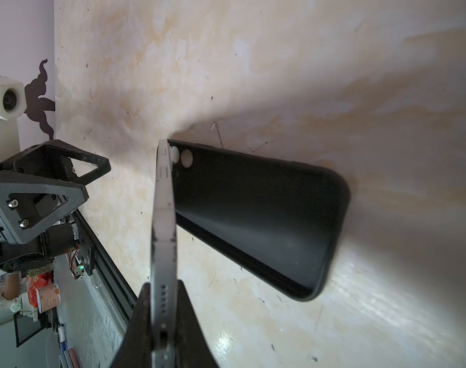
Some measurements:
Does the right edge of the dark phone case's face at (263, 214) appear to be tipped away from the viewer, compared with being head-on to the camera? no
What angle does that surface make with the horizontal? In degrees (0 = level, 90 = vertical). 3°
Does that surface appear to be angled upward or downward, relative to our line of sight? down
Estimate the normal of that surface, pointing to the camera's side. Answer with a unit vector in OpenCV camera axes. (-0.54, 0.15, -0.83)
